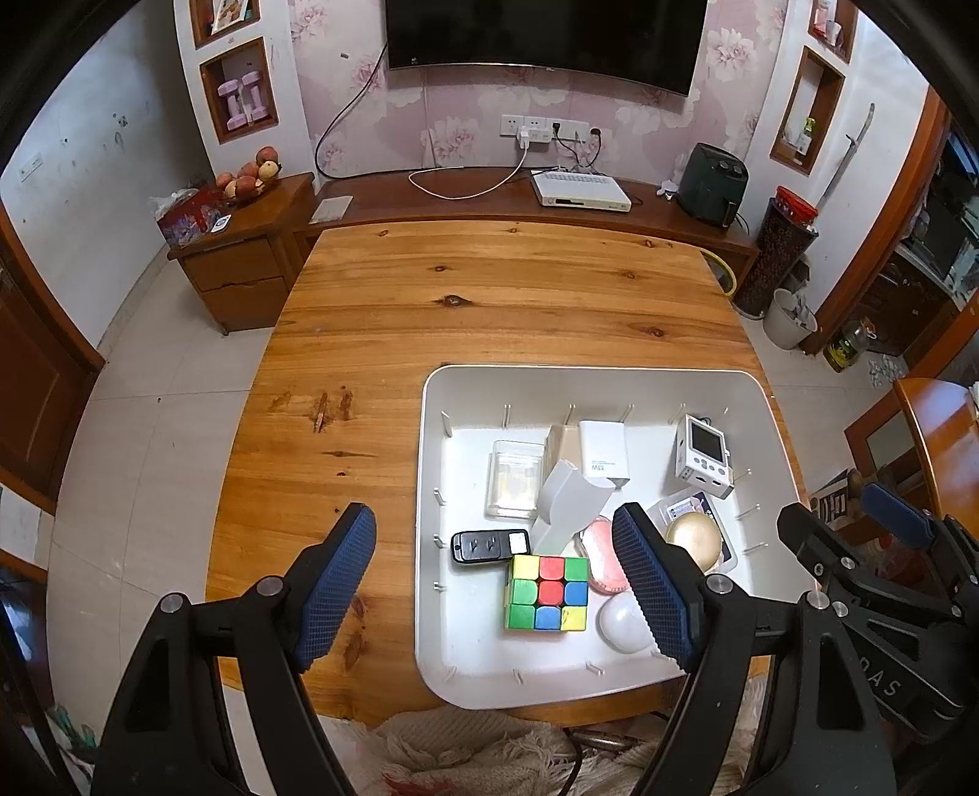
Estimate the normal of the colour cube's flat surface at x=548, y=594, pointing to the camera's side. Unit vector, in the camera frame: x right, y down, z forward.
x=0.04, y=-0.55, z=-0.84
